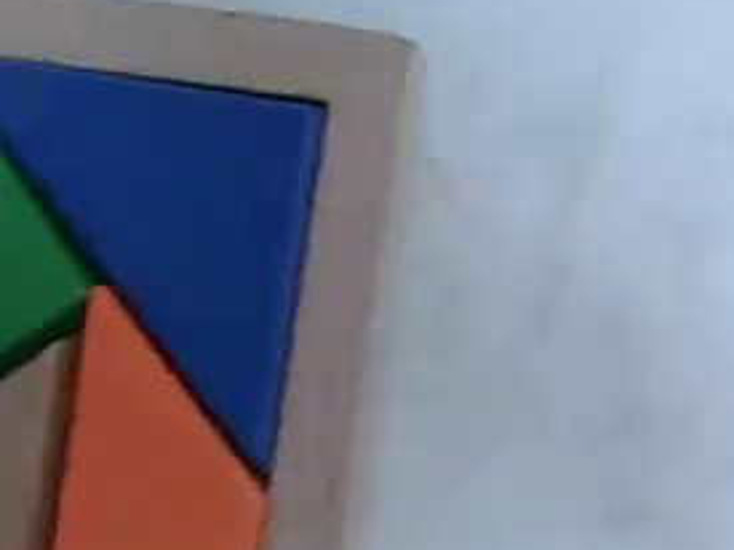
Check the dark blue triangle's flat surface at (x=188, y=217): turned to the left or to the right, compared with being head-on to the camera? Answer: left
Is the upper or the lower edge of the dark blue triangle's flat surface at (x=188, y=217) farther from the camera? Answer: upper
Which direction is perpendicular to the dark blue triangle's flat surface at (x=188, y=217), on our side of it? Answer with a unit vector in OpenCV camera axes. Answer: x=-0.32, y=-0.15, z=-0.93
